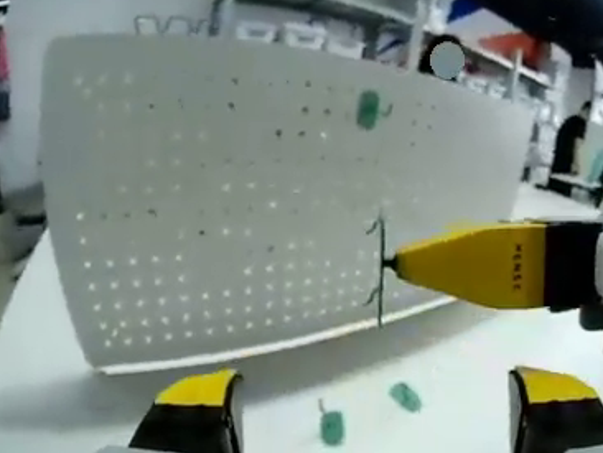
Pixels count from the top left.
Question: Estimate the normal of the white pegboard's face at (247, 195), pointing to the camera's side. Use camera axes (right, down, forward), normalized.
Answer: x=0.40, y=0.38, z=-0.84

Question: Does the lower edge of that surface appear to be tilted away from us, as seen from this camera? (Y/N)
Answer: Y

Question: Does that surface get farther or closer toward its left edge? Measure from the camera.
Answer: Closer.

